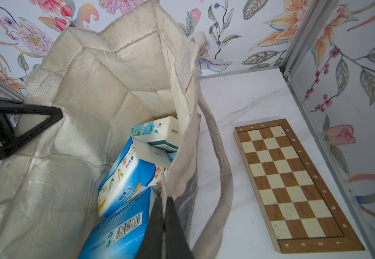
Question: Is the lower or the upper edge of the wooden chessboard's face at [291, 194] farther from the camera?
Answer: Upper

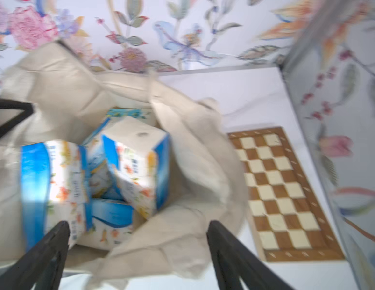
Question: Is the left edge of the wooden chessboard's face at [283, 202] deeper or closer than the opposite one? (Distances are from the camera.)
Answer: Closer

